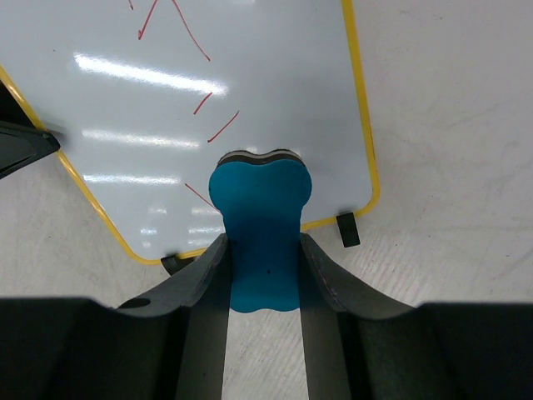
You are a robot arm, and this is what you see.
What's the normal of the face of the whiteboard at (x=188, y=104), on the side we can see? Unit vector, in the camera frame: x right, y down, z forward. [0.01, 0.52, -0.86]
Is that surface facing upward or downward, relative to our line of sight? Down.
